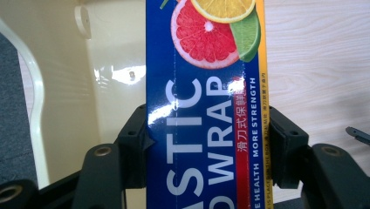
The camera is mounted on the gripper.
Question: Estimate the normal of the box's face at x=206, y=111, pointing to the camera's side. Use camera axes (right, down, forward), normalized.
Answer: [0.01, -0.09, -1.00]

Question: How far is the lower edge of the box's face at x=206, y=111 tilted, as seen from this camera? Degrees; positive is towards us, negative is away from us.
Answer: 3

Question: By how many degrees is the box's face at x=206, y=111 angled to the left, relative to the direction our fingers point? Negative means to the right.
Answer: 0

